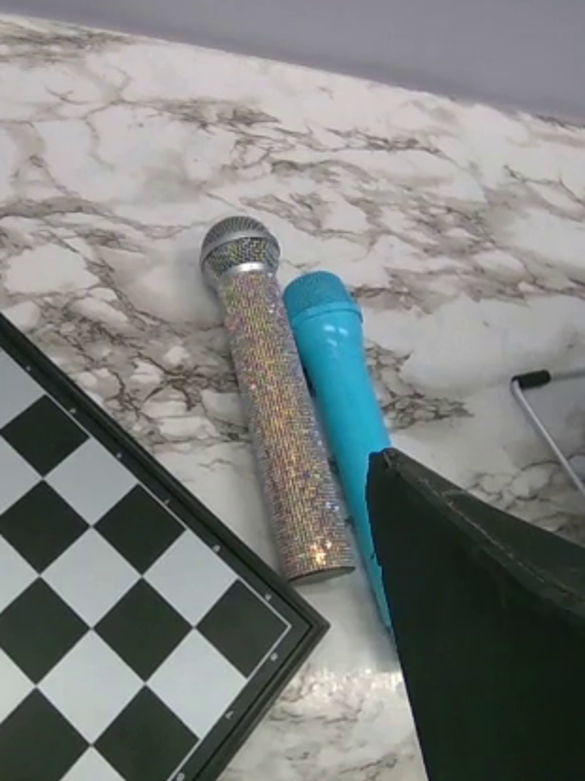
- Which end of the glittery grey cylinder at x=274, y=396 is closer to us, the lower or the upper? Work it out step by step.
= Ends: upper x=227, y=219; lower x=322, y=578
Axis, lower to upper (right, down, forward): [-0.25, -0.89, 0.38]
Result: Lower
